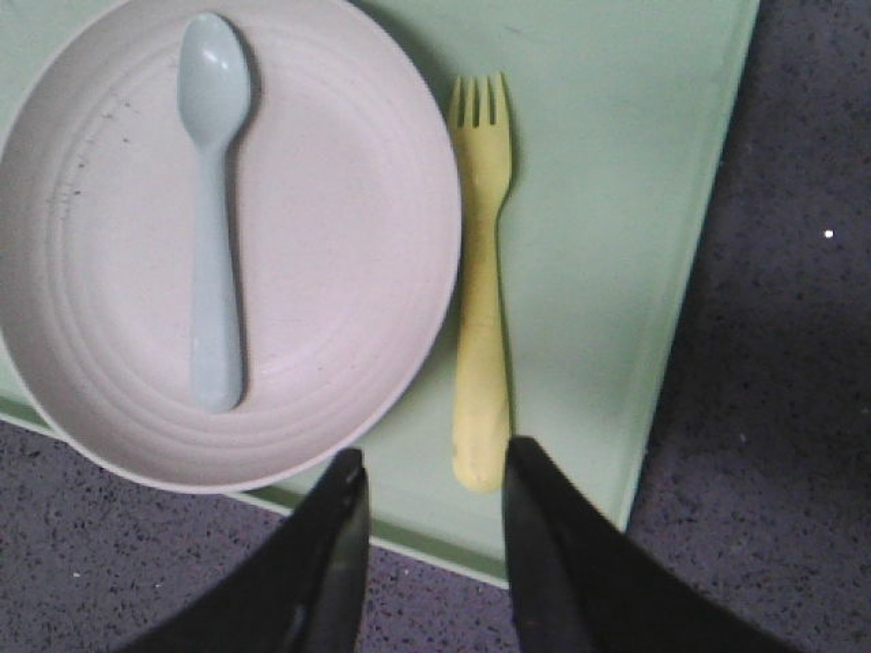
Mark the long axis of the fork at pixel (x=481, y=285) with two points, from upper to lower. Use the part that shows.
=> (x=484, y=74) and (x=478, y=490)
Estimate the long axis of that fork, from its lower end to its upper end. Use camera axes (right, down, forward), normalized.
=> (0.02, -1.00, 0.02)
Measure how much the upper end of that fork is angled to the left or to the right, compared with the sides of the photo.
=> to the right by 1 degree
